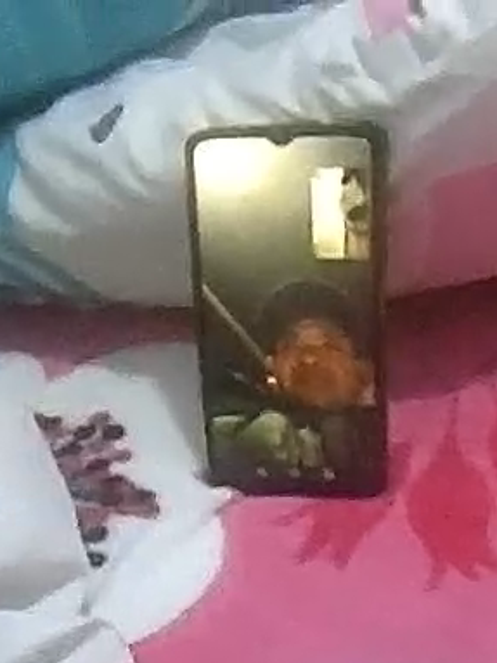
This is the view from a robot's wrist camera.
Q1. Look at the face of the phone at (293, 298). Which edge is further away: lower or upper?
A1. lower

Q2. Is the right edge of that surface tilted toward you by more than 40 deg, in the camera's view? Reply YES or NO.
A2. NO

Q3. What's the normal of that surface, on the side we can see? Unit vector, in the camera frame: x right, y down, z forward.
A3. [-0.28, 0.27, -0.92]

